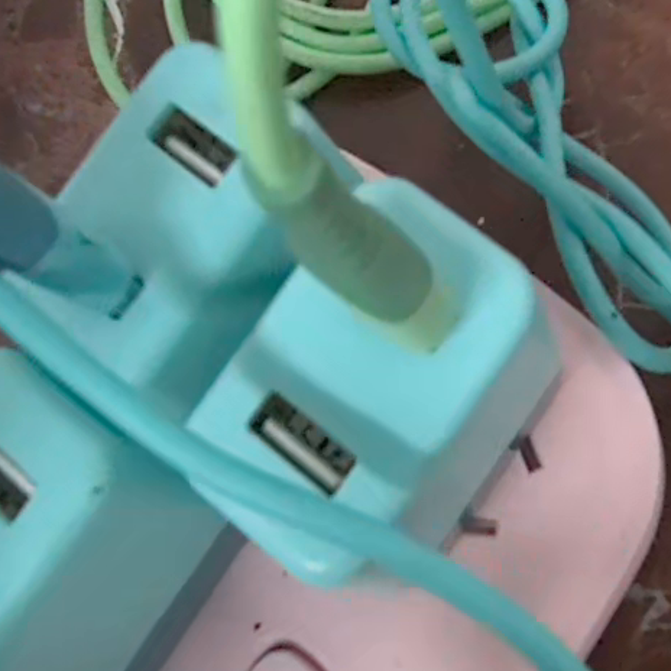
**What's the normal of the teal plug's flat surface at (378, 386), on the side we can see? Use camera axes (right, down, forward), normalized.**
[-0.30, -0.18, -0.94]

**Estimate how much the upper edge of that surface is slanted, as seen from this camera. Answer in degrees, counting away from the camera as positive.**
8

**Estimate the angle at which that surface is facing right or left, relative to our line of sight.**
15° left

